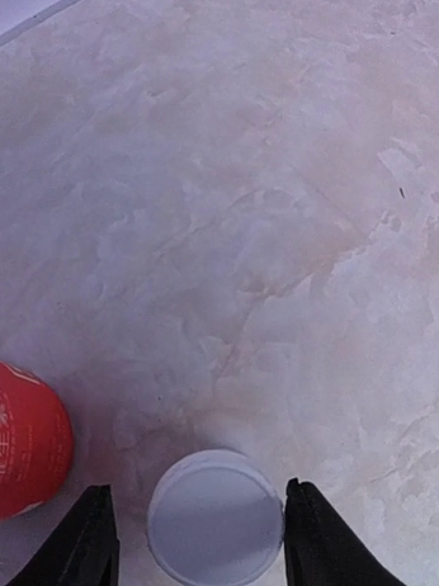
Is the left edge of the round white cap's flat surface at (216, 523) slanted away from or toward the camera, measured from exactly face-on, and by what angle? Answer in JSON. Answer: {"direction": "toward", "degrees": 2}
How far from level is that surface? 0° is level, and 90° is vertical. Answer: 5°
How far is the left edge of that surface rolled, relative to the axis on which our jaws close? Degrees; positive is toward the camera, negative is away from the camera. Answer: 0
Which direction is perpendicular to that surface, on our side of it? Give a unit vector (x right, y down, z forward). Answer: [0.03, -0.25, -0.97]
